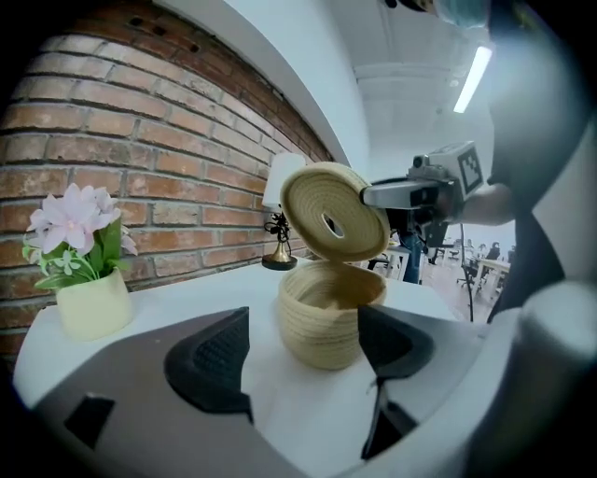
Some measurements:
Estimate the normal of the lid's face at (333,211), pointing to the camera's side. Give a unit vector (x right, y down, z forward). x=-0.40, y=0.66, z=-0.63
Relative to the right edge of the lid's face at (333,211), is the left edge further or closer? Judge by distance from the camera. Further
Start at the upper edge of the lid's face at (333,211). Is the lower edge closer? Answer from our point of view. No
